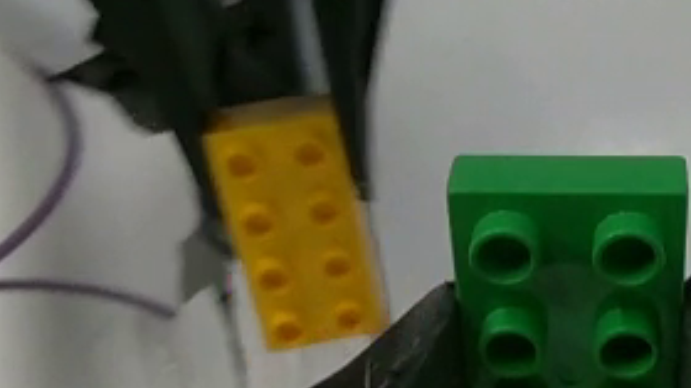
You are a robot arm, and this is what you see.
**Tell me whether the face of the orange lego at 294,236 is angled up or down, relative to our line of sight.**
Down

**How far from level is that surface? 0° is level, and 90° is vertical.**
57°

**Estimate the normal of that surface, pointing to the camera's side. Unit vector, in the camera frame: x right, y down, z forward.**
(0.02, 0.40, -0.91)

